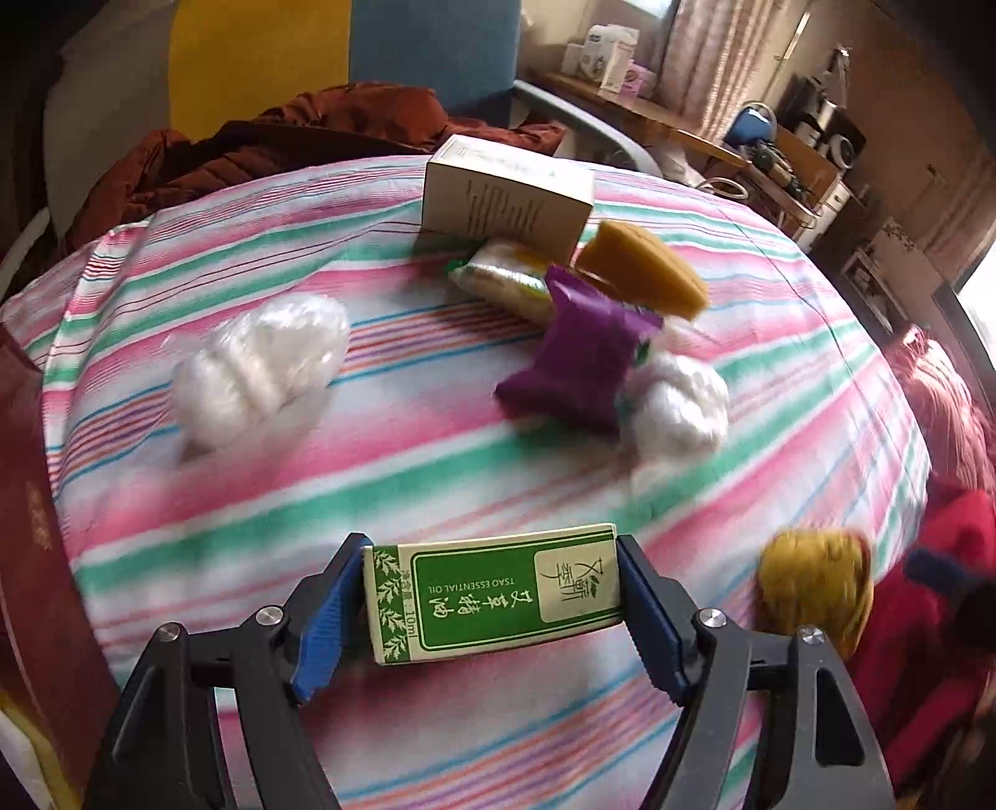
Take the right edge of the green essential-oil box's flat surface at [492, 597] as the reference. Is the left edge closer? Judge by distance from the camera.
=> yes
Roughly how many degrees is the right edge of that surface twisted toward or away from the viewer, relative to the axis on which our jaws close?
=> 10 degrees away from the viewer
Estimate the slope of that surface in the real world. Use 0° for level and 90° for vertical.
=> 5 degrees
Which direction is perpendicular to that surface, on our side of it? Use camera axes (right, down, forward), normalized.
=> [0.21, -0.47, -0.86]
